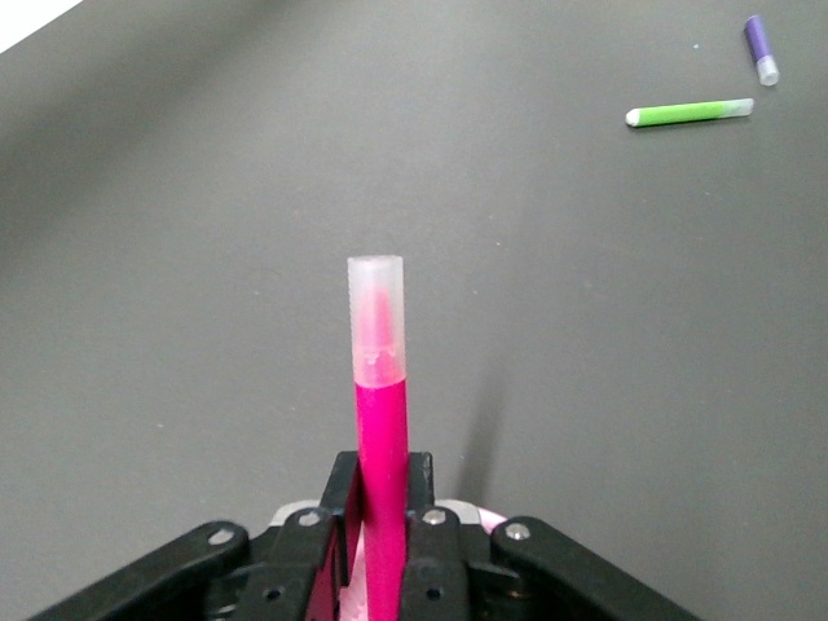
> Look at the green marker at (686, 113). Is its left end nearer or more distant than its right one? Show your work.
Ends: left (626, 119); right (752, 106)
Axis, right to left (right, down, forward): [-0.97, 0.16, -0.16]
Result: nearer
